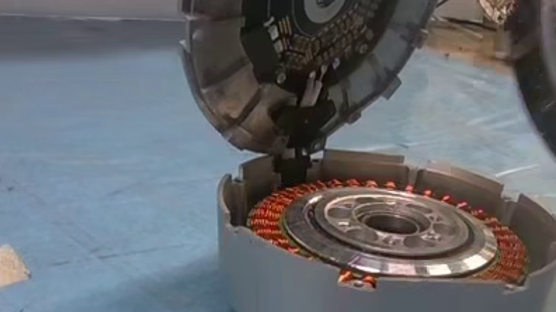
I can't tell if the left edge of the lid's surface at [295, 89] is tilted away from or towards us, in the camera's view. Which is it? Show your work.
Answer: Normal (right, down, forward): [0.66, 0.34, -0.67]
Result: Towards
